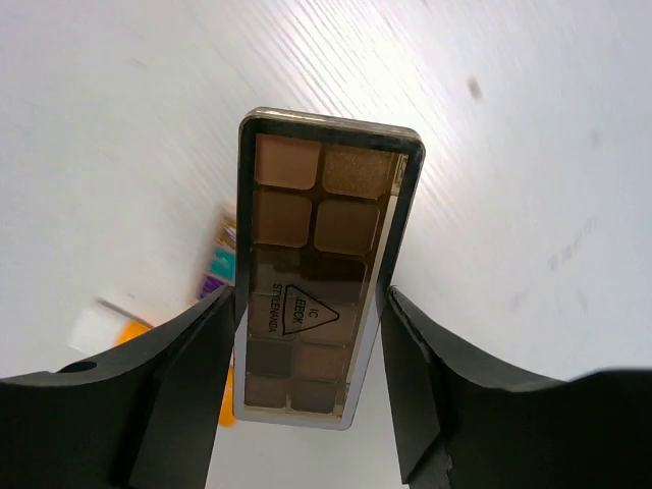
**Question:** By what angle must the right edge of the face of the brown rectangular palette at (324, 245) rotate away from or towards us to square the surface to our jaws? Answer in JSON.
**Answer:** {"turn": "away", "degrees": 3}

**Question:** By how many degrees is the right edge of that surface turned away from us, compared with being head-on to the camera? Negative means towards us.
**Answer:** -4

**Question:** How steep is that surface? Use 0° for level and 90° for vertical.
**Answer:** 16 degrees

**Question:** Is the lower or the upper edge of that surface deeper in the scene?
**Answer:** The lower edge

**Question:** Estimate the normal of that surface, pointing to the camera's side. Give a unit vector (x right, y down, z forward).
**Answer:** [-0.05, 0.49, -0.87]

